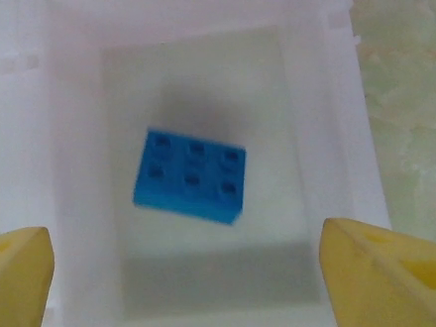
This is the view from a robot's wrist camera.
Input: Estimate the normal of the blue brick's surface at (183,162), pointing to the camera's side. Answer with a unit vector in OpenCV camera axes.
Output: (0.21, -0.35, -0.91)
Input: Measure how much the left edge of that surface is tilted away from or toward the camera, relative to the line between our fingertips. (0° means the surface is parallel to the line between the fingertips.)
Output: Toward by 9 deg
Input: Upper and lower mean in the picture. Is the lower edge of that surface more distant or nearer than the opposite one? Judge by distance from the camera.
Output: Nearer
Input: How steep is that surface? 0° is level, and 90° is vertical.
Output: 25 deg
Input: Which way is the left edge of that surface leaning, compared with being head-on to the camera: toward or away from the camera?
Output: Toward
